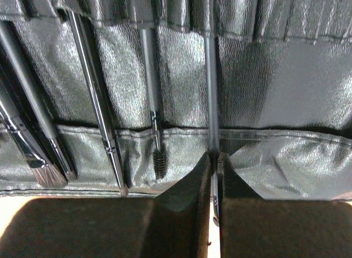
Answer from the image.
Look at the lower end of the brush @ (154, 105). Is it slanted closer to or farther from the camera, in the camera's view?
farther
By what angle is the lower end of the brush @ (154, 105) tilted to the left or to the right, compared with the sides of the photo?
right by 5 degrees
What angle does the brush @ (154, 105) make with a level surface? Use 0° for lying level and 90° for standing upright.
1 degree
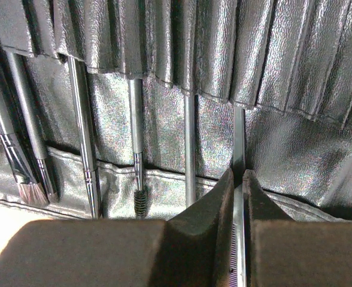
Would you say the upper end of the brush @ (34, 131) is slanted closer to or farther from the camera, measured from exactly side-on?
closer
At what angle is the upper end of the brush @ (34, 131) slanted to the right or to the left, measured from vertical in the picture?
left by 15 degrees
